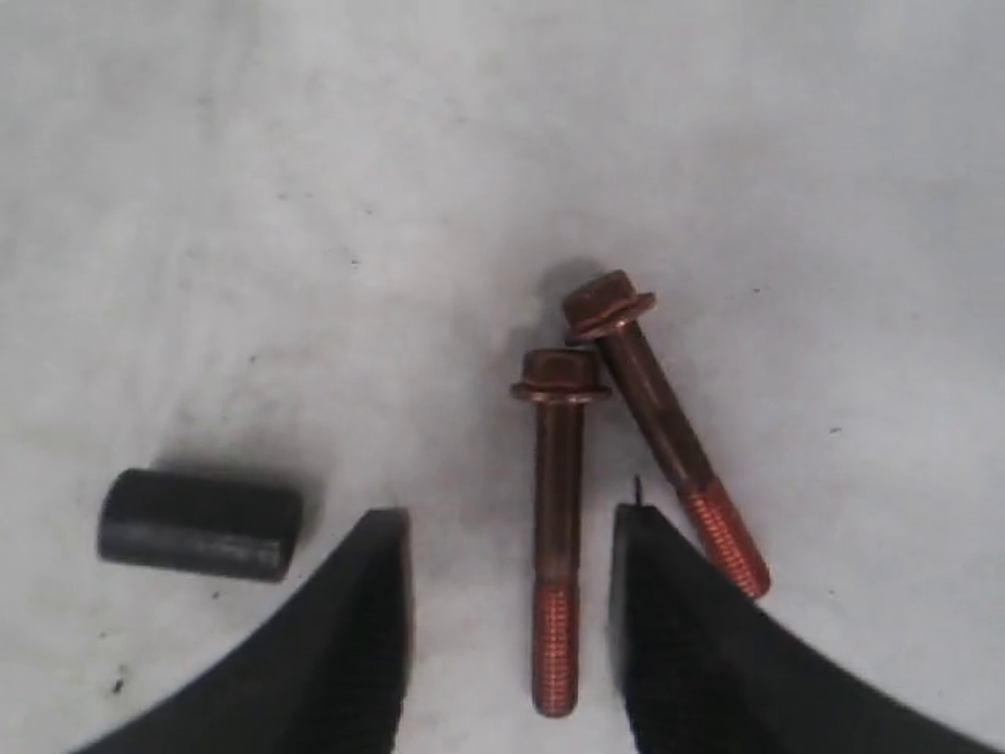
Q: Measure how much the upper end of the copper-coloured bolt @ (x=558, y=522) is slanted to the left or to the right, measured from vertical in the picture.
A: to the right by 2 deg
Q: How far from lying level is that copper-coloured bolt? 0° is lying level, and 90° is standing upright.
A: 5 deg
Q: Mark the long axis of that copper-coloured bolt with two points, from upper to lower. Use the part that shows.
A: (x=564, y=349) and (x=553, y=717)
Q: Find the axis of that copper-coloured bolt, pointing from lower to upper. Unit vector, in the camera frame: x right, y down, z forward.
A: [0.03, -1.00, -0.06]
